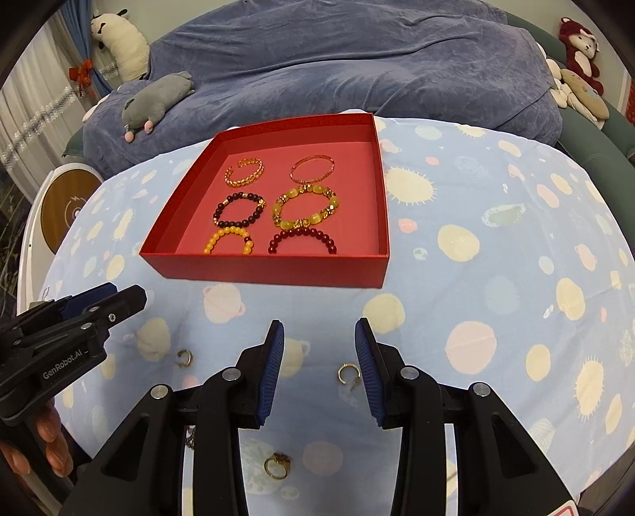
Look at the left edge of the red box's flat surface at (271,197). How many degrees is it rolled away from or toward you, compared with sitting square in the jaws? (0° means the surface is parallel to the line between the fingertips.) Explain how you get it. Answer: Normal (right, down, forward): x=-0.14, y=-0.55, z=-0.83
Line between the fingertips: x=1.00, y=0.00, z=0.00
Result: 8 deg away from me.
